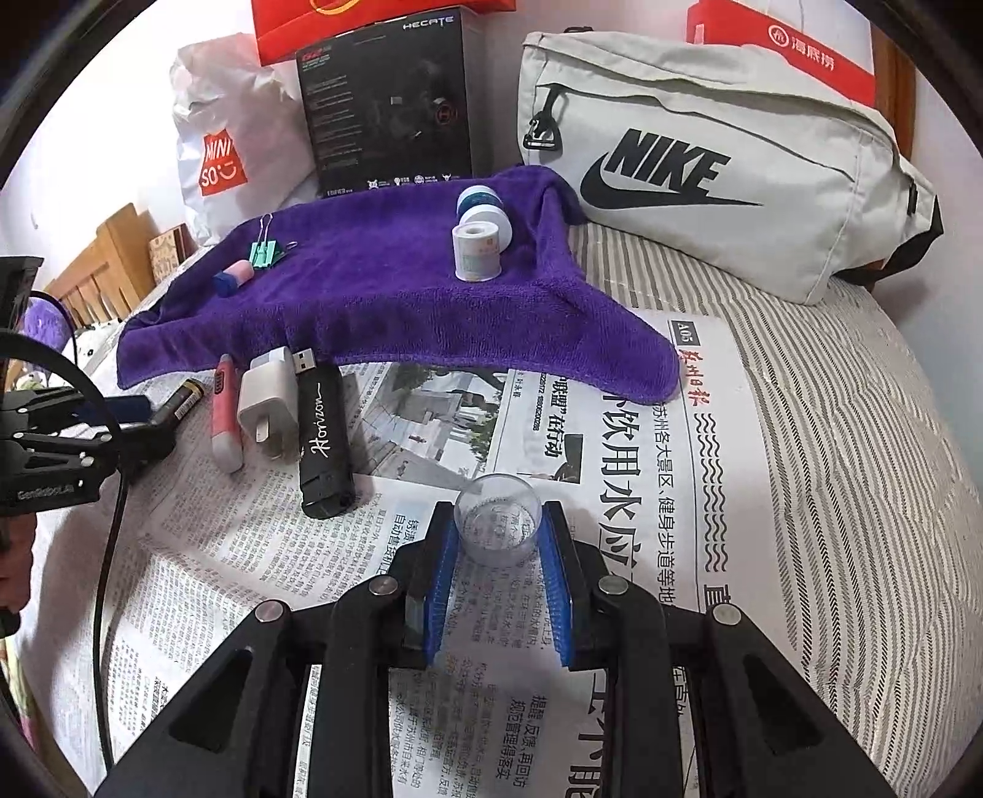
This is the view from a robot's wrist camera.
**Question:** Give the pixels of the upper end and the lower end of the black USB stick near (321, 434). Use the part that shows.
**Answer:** (316, 349) and (331, 518)

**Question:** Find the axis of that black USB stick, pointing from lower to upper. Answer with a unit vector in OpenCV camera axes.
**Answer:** (-0.37, -0.66, 0.66)

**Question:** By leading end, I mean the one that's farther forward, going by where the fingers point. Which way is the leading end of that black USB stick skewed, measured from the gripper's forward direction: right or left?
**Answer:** Left

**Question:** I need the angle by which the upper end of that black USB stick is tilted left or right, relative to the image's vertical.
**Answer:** Left by 5°

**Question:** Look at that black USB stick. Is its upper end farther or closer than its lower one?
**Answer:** Farther

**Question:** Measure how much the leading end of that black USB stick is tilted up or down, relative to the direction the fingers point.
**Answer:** Up by 33°

